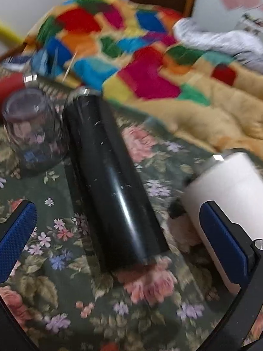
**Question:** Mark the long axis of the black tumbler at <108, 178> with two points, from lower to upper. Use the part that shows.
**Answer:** <138, 268> and <80, 87>

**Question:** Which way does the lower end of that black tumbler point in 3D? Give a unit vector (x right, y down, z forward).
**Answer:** (0.33, 0.86, -0.38)

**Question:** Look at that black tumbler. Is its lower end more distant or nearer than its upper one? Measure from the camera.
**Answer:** nearer

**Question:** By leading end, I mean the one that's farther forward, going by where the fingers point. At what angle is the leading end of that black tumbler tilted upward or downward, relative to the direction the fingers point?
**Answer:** up by 42 degrees

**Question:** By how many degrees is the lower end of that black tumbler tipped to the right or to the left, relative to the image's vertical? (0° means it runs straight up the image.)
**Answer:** right by 18 degrees

